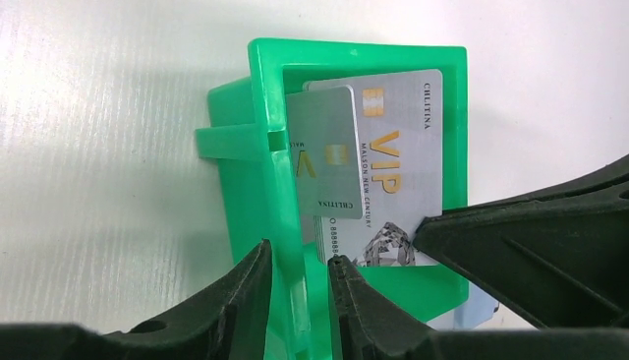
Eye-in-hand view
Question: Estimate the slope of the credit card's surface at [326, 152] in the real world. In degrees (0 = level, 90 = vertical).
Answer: 74 degrees

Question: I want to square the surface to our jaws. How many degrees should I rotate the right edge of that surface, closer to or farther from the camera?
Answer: turn it farther from the camera by 37 degrees

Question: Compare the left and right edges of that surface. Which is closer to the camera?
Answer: right

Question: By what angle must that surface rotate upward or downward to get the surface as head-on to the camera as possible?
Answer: turn it up by 13 degrees

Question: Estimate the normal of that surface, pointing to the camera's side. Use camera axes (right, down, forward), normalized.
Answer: [-0.61, 0.24, -0.76]

